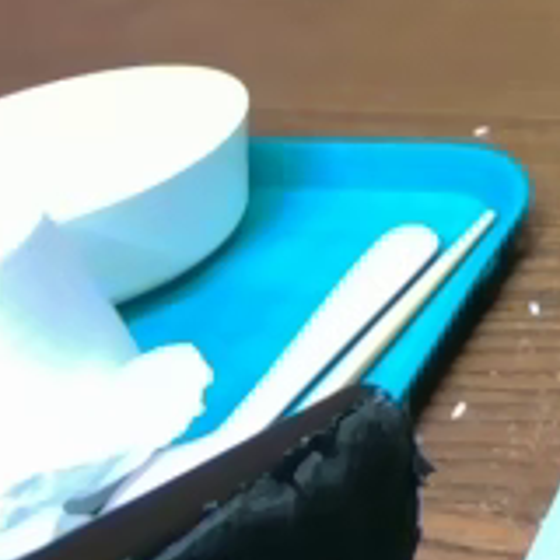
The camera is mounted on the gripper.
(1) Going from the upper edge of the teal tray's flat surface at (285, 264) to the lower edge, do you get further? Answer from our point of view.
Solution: no
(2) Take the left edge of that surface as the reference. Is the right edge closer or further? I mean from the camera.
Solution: closer
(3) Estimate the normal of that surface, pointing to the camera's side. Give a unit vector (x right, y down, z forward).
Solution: (-0.32, -0.79, -0.52)
